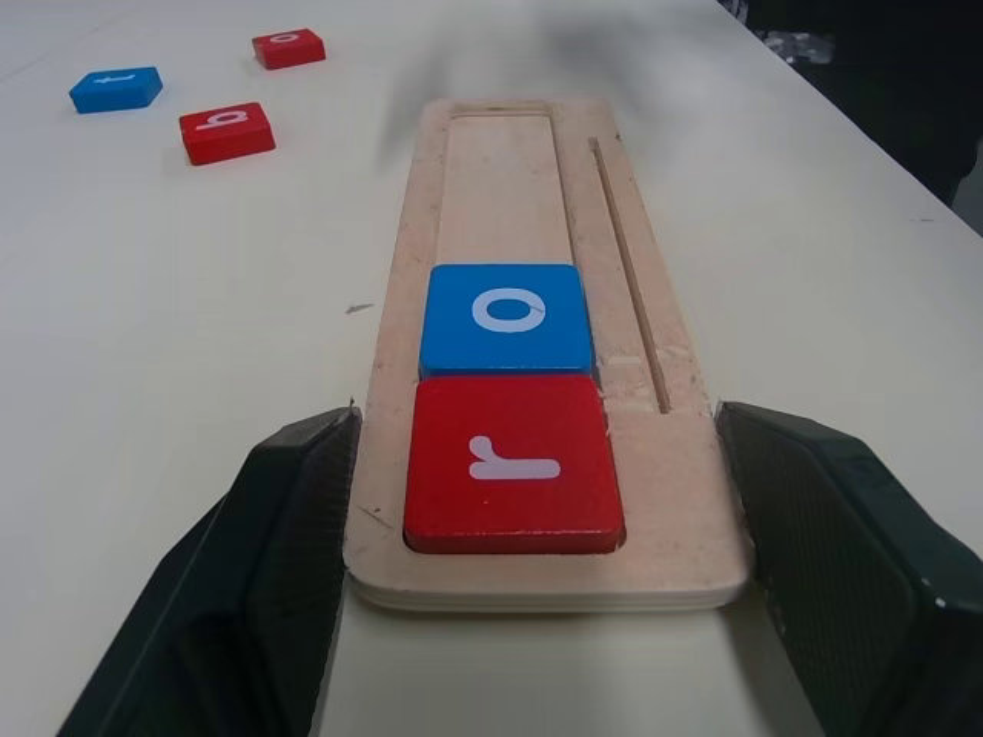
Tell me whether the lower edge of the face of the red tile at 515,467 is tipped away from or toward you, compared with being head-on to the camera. Toward
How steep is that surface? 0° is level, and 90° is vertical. 1°
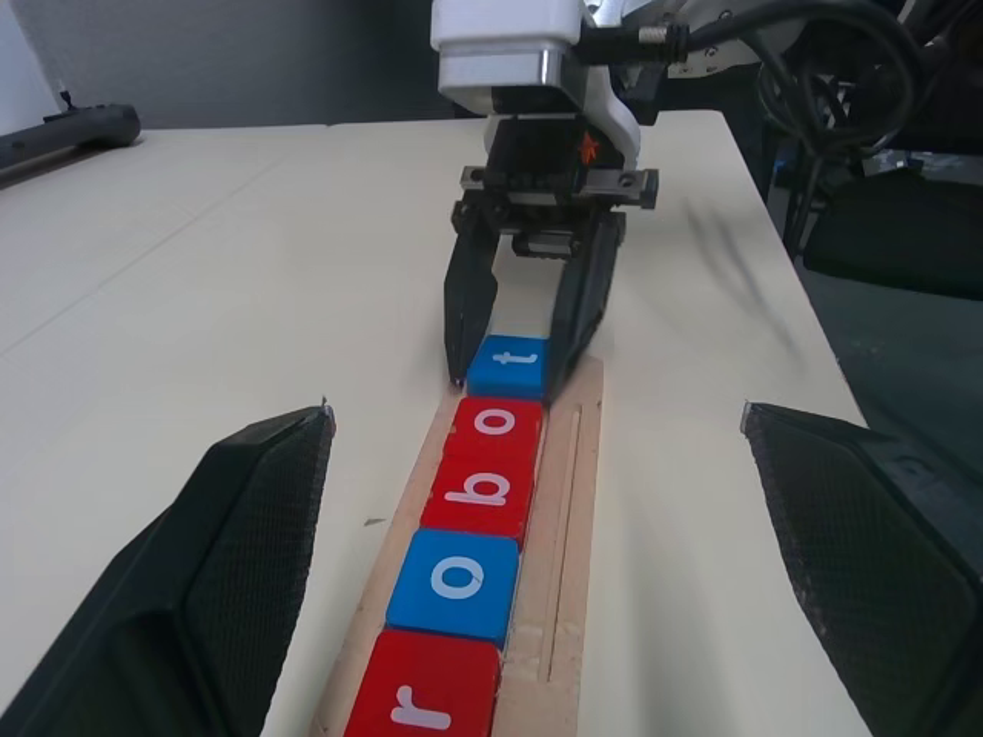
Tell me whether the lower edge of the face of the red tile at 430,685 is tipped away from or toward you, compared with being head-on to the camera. Toward
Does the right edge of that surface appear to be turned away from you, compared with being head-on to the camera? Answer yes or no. No
